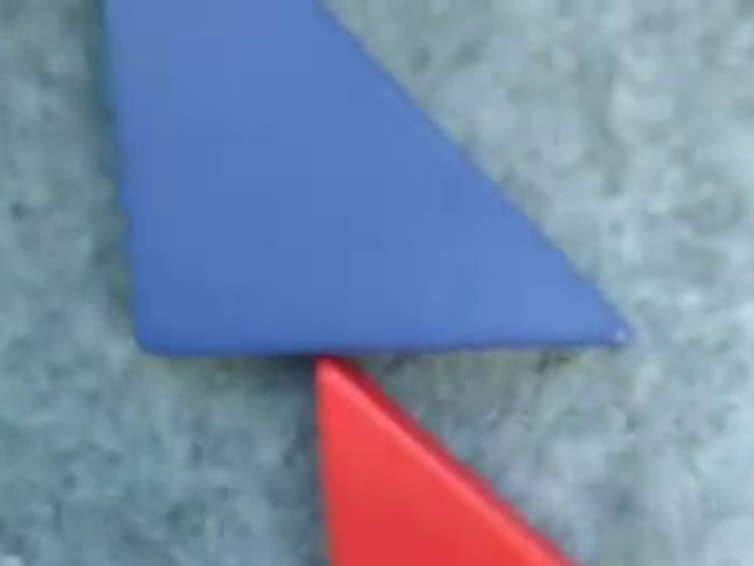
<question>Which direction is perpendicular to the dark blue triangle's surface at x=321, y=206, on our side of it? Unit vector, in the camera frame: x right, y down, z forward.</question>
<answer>[-0.08, 0.01, -1.00]</answer>
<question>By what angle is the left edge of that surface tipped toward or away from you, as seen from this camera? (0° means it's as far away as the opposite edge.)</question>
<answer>7 deg away</answer>
